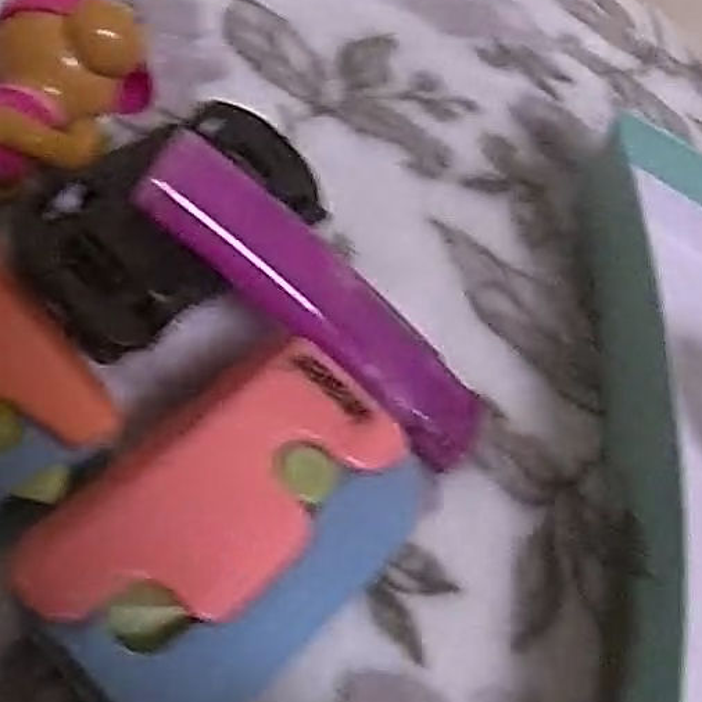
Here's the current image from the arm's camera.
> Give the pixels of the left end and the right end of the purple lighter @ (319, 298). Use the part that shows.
(152, 164) and (472, 447)
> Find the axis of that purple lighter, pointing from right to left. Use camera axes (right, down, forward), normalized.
x=-0.72, y=-0.62, z=-0.31
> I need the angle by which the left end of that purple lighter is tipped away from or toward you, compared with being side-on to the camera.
toward me by 16°
